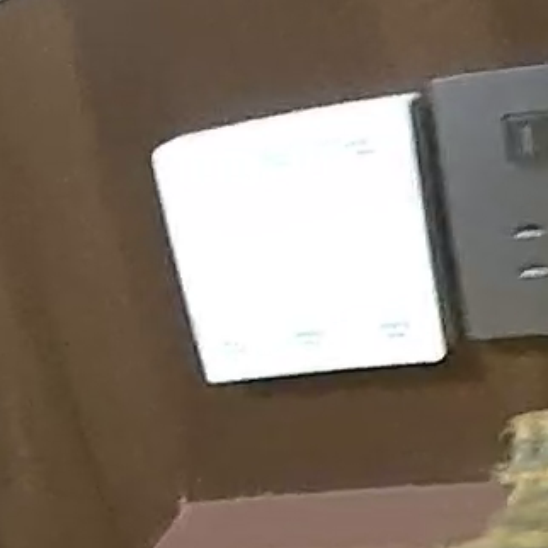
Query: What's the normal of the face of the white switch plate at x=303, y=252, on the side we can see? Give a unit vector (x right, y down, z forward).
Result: x=-0.40, y=0.32, z=-0.86
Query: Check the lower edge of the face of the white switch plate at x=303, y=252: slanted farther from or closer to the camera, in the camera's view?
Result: Farther from the camera.
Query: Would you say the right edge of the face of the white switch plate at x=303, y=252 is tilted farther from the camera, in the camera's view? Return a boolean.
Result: False
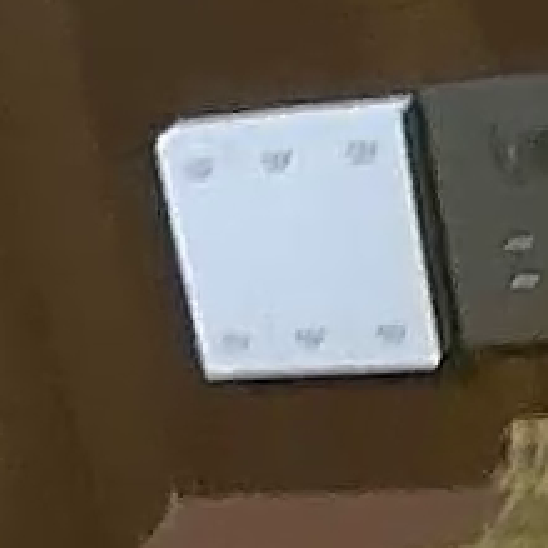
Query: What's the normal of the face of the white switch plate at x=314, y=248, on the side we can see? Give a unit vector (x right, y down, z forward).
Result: x=-0.38, y=0.39, z=-0.84
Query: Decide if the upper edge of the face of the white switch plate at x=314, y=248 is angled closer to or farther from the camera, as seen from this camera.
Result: Closer to the camera.
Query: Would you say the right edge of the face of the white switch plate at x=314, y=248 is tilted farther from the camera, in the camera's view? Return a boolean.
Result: False
